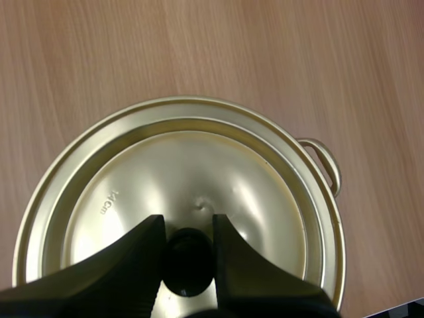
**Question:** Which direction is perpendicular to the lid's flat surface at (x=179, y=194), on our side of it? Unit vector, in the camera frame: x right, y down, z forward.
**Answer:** [0.08, -0.13, -0.99]

